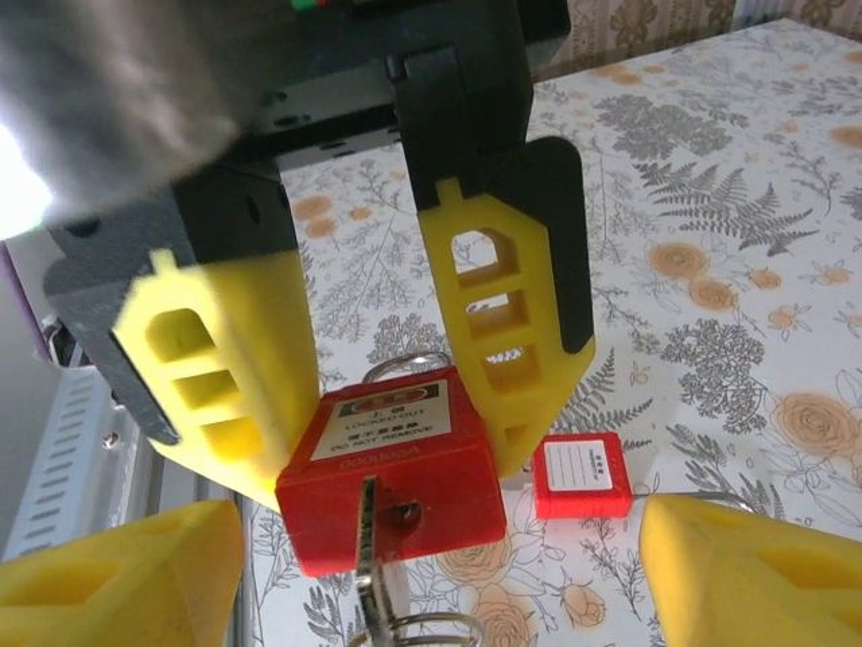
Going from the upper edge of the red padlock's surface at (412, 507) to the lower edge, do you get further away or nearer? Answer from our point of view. further away
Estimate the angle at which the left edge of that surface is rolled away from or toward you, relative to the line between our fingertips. 1° toward me
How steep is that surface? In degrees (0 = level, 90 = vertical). 58°
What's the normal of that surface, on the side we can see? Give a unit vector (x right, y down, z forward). [0.01, 0.23, -0.97]
